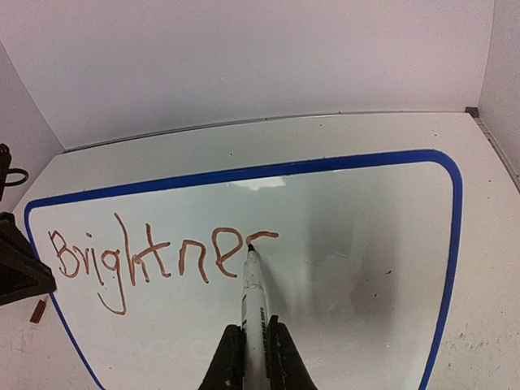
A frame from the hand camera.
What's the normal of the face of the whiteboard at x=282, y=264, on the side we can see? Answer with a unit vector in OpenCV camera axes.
x=-0.15, y=0.25, z=-0.96
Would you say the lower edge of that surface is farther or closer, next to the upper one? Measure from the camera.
farther
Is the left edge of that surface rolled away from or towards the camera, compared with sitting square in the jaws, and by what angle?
away from the camera by 10°
